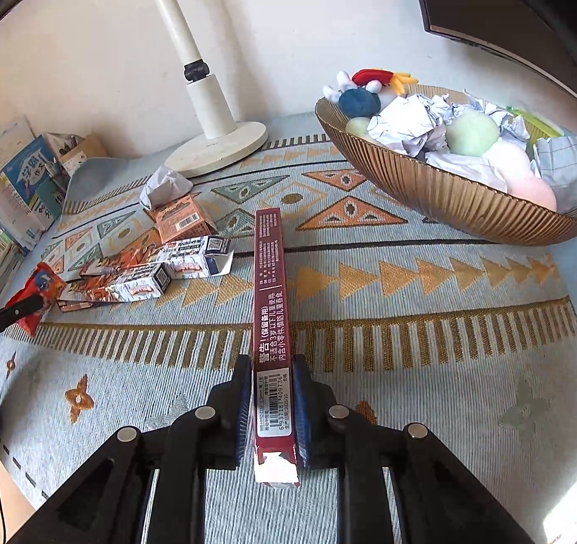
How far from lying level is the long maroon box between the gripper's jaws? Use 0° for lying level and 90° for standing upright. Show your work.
Ends: upper (268, 208); lower (275, 486)
Axis, lower to upper (right, down, forward): x=-0.07, y=-0.72, z=0.69
Up: x=-0.18, y=-0.63, z=-0.76
Result: 3°

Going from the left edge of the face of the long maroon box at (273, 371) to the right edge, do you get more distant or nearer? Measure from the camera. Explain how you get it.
Normal (right, down, forward): x=-0.20, y=-0.68, z=-0.71
Result: Nearer

